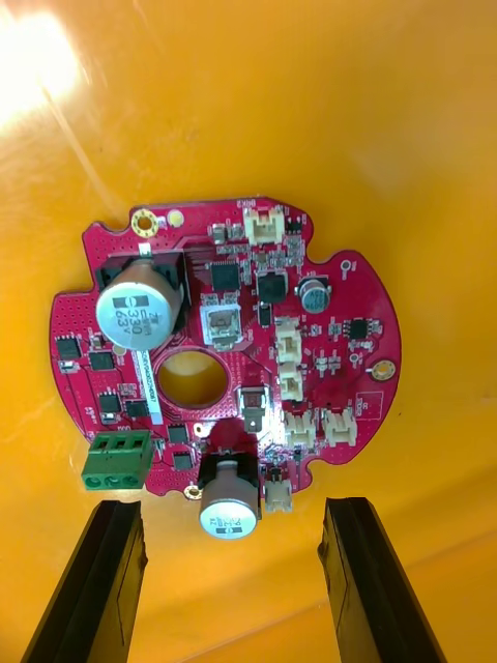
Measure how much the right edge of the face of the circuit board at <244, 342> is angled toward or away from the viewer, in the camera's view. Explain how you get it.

Normal (right, down, forward): [0.06, 0.45, -0.89]
Result: 3 degrees away

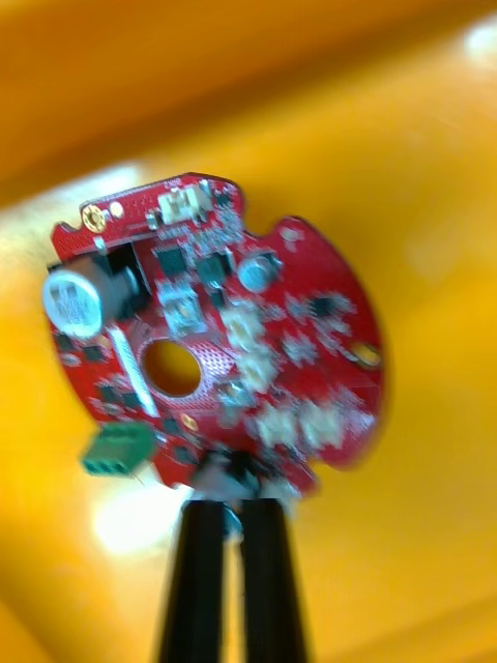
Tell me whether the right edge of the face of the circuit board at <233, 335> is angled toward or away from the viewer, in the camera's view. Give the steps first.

Normal (right, down, forward): [-0.14, 0.35, -0.92]
Result: Toward

